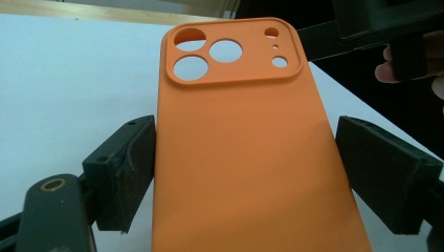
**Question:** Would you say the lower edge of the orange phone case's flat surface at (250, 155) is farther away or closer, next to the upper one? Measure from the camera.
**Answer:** Closer

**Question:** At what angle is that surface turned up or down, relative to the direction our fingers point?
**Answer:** 44° up

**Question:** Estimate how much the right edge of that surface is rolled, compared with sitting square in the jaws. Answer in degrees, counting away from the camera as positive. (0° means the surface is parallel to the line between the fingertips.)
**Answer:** 0

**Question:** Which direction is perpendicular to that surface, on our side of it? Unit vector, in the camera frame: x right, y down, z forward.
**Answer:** (0.00, -0.43, -0.90)

